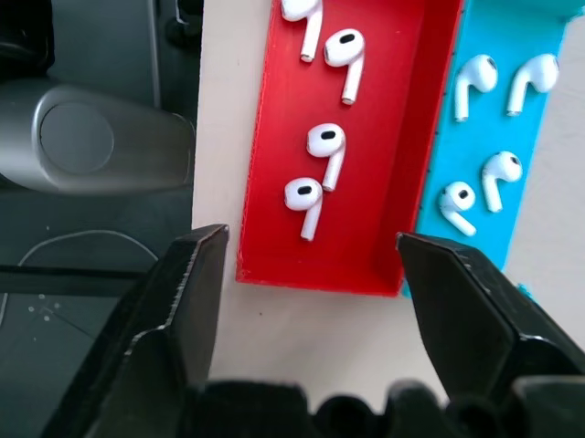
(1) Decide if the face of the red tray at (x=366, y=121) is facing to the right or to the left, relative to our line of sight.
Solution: right
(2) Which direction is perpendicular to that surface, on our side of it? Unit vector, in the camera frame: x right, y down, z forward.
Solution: (0.16, 0.15, -0.98)
